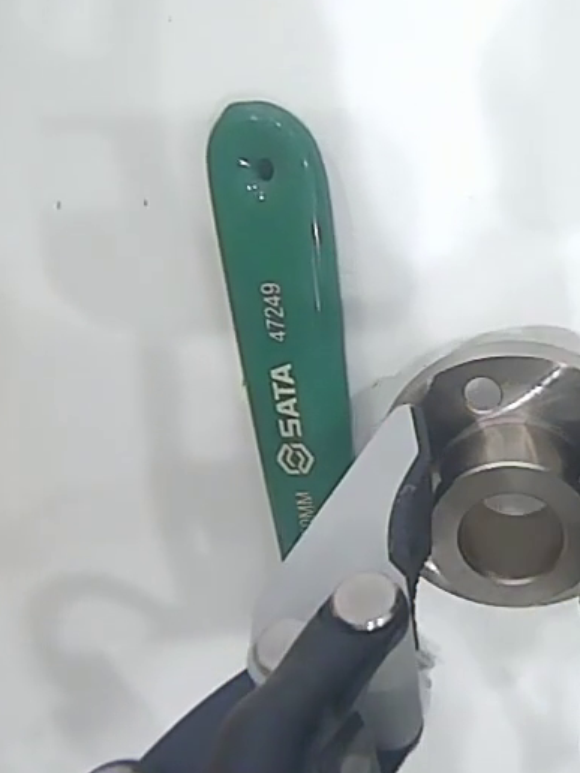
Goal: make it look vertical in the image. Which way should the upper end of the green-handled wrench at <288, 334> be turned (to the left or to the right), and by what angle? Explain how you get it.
Ends: upper <255, 102>; lower <320, 548>
Result: turn it right by 8 deg
